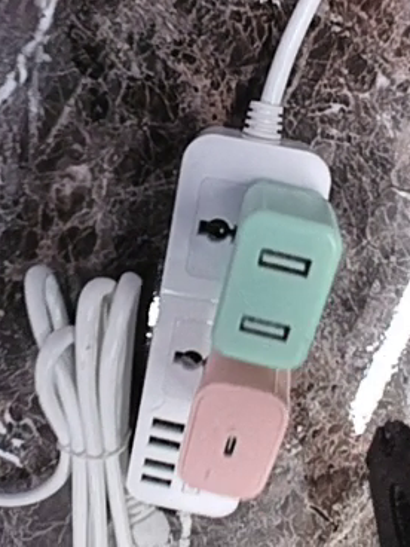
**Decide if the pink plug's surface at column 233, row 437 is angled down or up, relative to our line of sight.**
down

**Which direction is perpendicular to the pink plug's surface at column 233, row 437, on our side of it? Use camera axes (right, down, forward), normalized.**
[-0.14, 0.33, -0.93]

